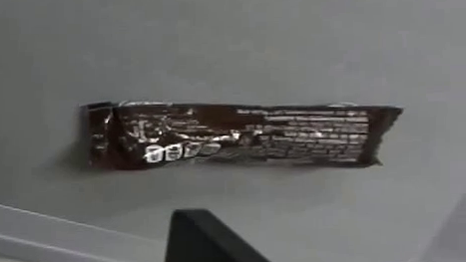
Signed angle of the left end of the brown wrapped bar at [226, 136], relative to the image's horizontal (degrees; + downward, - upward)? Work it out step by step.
Ends: left [80, 135]; right [401, 136]
Result: 0
